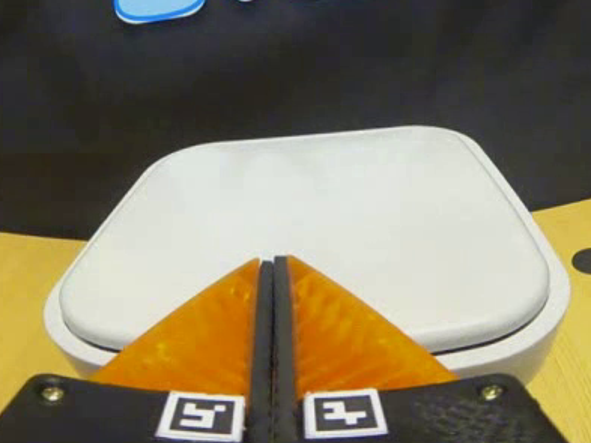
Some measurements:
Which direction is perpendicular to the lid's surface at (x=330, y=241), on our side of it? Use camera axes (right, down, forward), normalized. x=-0.08, y=-0.83, z=-0.55
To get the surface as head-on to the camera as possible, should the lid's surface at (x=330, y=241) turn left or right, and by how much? Turn it right by 5 degrees
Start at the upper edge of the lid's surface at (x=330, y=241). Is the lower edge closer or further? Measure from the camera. Closer
